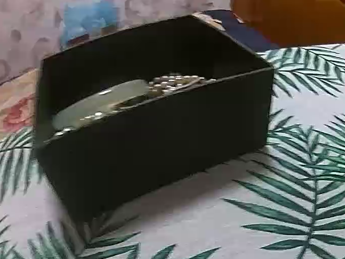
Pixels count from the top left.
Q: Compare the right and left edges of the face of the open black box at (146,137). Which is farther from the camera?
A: The right edge.
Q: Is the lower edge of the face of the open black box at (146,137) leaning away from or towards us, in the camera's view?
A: Away from us.
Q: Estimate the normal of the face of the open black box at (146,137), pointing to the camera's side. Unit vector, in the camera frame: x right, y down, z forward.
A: (0.35, 0.53, -0.77)
